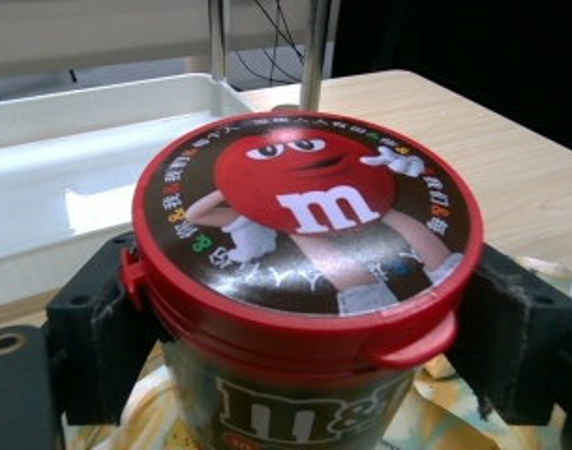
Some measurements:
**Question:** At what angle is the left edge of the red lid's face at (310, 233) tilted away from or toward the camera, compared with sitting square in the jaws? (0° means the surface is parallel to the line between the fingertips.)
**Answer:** Toward the camera by 1°

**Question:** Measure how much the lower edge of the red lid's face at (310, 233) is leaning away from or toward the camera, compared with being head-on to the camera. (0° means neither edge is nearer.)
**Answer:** Toward the camera by 48°

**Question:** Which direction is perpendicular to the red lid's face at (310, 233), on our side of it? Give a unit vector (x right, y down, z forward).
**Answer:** [0.06, -0.75, -0.66]

